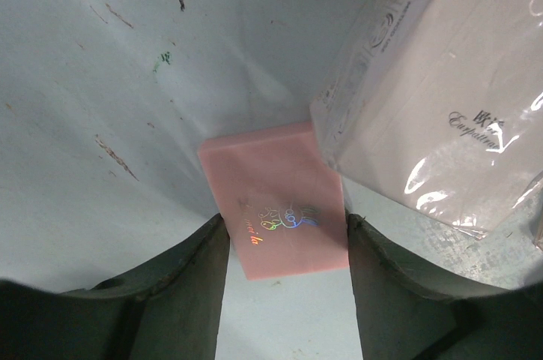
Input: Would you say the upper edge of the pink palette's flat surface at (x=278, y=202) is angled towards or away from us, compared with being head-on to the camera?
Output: towards
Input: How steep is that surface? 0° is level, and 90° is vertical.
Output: 3 deg
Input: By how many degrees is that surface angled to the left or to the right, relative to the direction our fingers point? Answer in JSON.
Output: {"direction": "left", "degrees": 1}
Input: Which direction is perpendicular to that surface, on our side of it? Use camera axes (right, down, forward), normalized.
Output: [-0.08, 0.52, -0.85]
